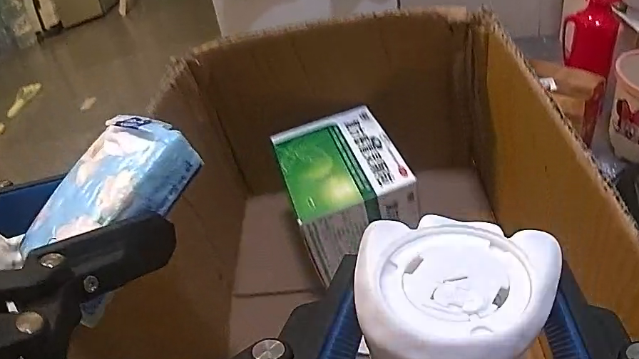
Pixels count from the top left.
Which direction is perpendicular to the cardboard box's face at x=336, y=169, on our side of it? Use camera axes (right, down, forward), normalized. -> x=-0.21, y=-0.70, z=-0.69
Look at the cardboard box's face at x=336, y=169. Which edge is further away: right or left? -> left
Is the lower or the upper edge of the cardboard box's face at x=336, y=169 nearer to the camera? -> lower
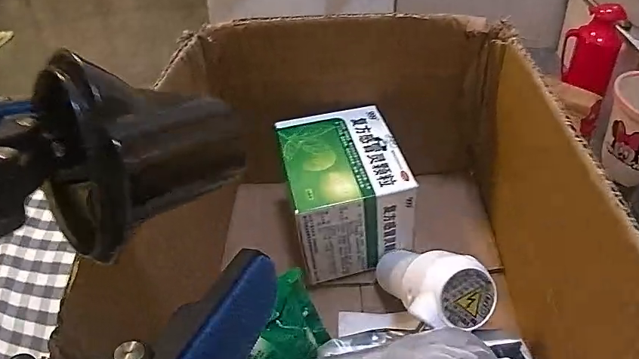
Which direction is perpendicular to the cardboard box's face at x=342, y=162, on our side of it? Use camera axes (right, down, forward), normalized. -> x=-0.09, y=-0.71, z=-0.70
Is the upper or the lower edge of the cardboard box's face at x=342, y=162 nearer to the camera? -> lower
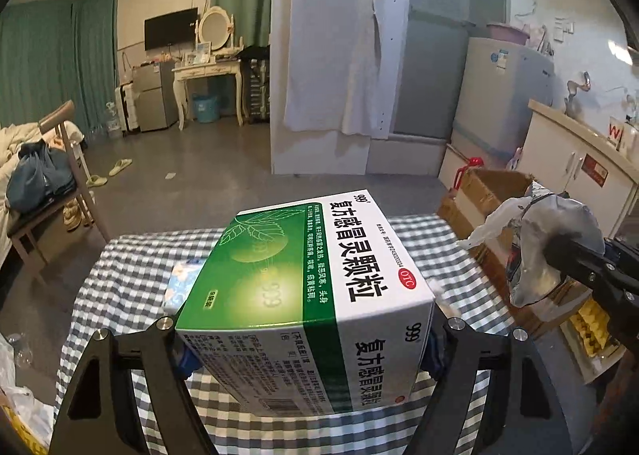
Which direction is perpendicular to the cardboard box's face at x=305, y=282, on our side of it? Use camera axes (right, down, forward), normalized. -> x=-0.16, y=-0.85, z=-0.50
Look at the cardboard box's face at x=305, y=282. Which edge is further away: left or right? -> left
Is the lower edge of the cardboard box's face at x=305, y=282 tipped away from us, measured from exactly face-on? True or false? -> false
